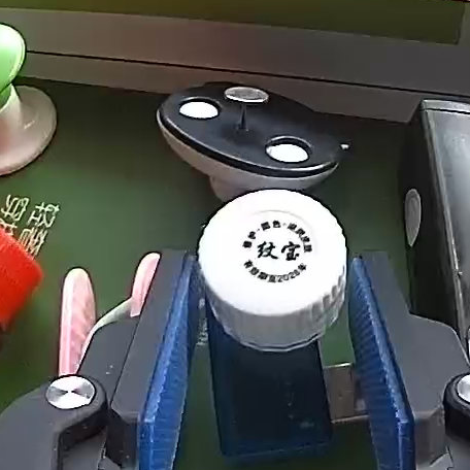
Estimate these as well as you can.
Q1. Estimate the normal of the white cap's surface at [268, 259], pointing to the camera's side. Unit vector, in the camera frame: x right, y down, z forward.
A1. (-0.11, -0.46, -0.88)

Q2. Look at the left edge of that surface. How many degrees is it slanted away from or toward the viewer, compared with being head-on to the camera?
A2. 4 degrees away from the viewer

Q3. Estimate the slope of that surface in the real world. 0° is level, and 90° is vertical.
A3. 4 degrees

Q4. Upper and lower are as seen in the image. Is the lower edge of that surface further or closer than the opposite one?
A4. Closer

